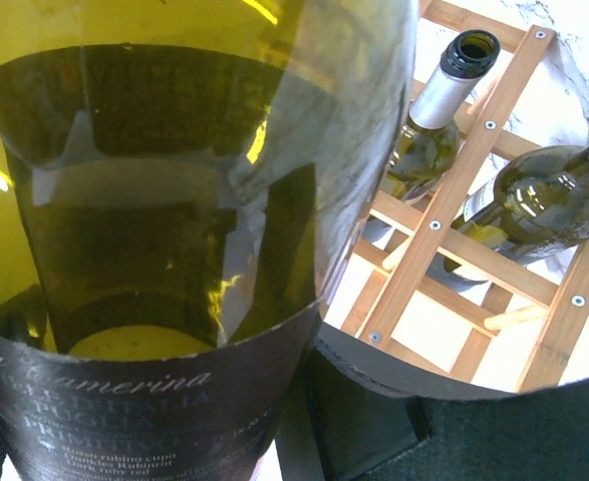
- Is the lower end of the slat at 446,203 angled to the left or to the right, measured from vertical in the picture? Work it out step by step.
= Ends: lower 368,343; upper 544,28
Result: To the left
